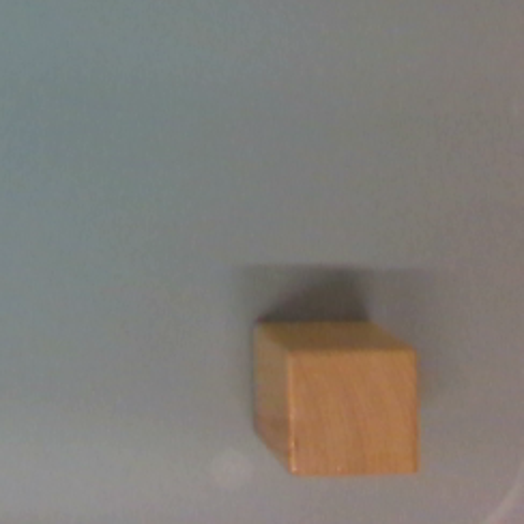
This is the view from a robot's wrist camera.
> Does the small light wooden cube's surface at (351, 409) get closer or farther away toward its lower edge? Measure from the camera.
Farther away.
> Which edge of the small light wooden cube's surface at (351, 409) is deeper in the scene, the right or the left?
The right edge.
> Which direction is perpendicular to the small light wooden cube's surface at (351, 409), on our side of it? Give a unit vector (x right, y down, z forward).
[0.26, 0.17, -0.95]
